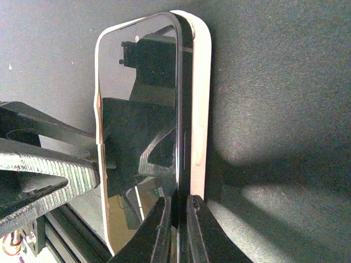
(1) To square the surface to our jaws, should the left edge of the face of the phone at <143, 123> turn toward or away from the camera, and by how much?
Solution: Turn it toward the camera by 44°.
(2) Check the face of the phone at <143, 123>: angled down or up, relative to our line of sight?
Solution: Down.
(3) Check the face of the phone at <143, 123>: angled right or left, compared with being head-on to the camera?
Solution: Left.
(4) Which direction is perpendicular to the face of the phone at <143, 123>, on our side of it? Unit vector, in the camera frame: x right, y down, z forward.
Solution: x=-0.71, y=0.13, z=-0.70
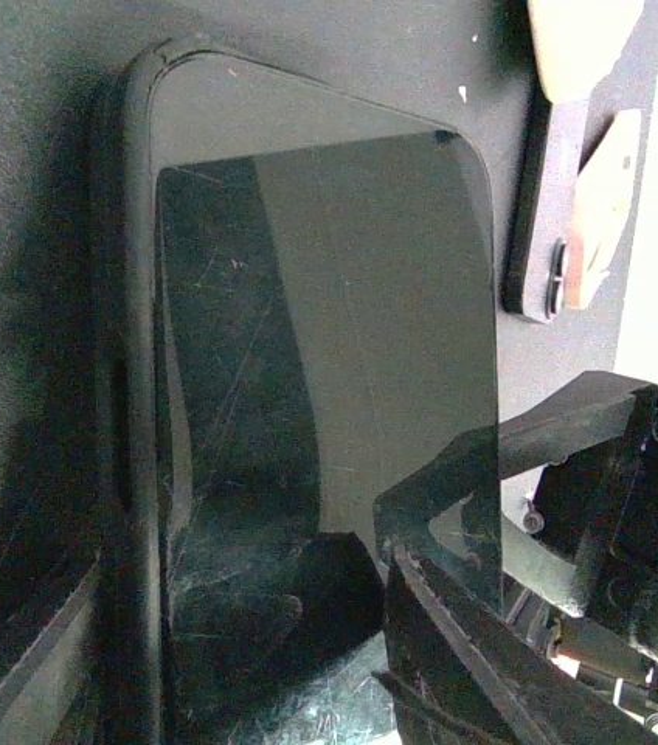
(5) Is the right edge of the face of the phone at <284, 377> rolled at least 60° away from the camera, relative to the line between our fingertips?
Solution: Nope.
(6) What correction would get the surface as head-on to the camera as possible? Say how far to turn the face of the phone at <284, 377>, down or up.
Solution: 0°.
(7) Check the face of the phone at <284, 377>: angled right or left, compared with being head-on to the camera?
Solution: Right.
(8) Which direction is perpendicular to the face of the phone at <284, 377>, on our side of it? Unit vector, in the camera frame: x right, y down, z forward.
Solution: x=0.72, y=-0.01, z=-0.69
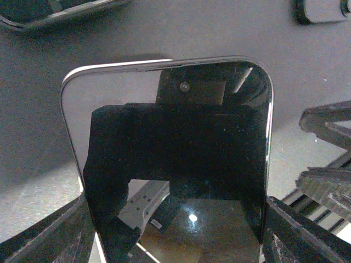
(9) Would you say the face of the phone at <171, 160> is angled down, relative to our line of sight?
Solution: Yep.
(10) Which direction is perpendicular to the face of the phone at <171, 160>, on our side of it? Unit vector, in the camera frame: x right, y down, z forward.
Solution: x=-0.09, y=0.23, z=-0.97
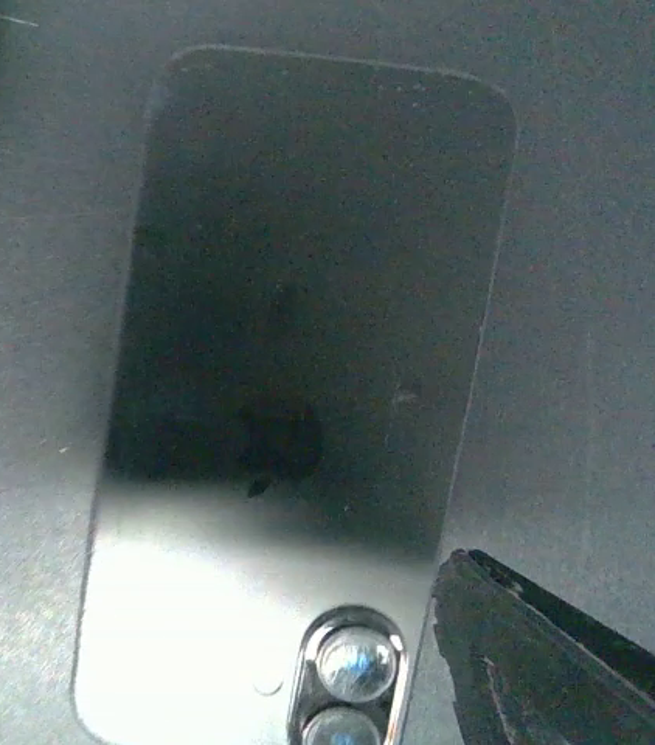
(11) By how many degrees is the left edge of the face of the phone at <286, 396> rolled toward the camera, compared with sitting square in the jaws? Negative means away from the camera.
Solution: -3
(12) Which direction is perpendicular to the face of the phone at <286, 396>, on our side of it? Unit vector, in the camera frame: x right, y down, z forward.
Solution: x=0.16, y=0.08, z=-0.98
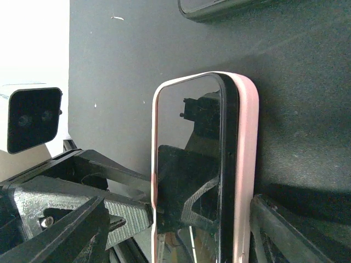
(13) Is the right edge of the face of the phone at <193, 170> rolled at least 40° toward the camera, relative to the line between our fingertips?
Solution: Yep.
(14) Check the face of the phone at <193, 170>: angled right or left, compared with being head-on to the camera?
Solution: Left.
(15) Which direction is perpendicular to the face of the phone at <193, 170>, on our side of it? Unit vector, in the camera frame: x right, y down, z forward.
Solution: x=-0.86, y=0.02, z=-0.51
